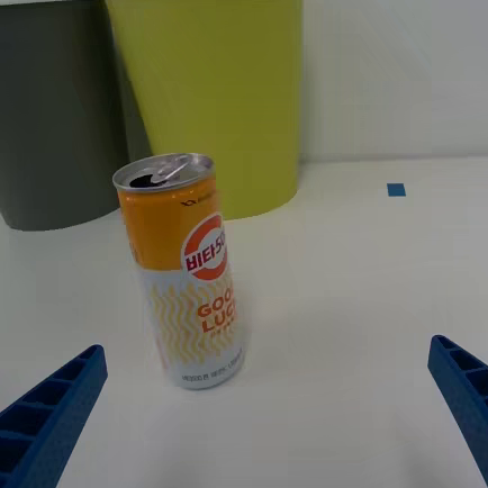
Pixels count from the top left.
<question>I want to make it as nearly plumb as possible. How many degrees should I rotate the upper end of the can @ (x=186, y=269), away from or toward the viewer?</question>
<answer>Turn it away from the viewer by 1 deg.</answer>
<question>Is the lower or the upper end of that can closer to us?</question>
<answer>Upper.</answer>
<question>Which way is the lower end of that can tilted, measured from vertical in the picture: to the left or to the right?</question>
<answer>Right.</answer>
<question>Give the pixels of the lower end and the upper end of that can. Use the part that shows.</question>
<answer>(x=206, y=387) and (x=166, y=154)</answer>
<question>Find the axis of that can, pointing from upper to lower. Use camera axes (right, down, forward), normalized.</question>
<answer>x=0.09, y=0.87, z=0.48</answer>
